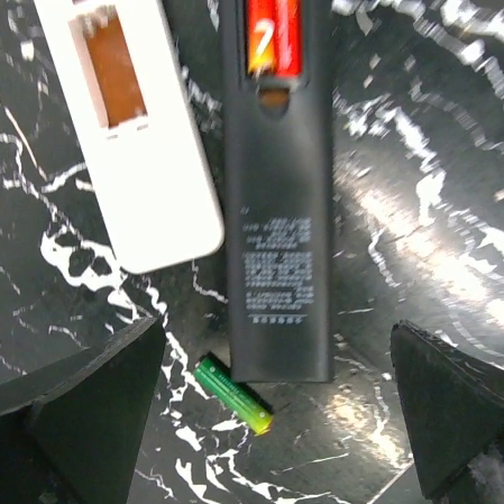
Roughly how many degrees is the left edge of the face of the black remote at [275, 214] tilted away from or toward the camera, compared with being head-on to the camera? Away by 5°.
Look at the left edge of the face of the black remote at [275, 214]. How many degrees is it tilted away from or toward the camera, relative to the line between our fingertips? Away by 5°.
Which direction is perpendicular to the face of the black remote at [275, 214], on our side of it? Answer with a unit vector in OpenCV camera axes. (-0.14, 0.11, -0.98)
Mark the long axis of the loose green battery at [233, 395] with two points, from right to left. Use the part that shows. [269, 429] and [197, 362]
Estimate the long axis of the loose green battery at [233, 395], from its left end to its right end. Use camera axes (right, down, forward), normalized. (0.73, 0.67, -0.09)
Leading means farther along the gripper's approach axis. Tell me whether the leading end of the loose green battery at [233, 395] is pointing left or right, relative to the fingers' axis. Left.
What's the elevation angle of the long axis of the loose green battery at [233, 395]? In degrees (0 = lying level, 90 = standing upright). 2°.
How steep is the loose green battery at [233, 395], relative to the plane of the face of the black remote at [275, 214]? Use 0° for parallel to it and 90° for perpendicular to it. 3°.
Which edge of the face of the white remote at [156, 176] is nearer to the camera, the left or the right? Right.
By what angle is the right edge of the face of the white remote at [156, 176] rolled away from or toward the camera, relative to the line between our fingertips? Toward by 1°.
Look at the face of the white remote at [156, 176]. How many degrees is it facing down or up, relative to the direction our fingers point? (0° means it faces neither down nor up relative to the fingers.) Up by 39°.
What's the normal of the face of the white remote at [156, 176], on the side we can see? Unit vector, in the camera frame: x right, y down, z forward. (-0.09, 0.13, -0.99)
